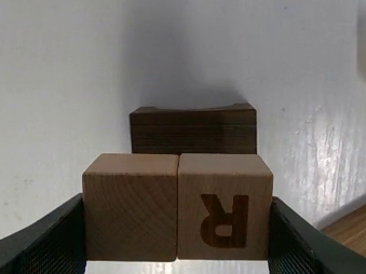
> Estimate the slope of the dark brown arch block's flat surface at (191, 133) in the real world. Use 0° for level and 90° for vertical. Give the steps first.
Normal (right, down, forward): x=-0.06, y=0.16, z=-0.98
Up: x=-0.06, y=0.18, z=-0.98
Result: 1 degree
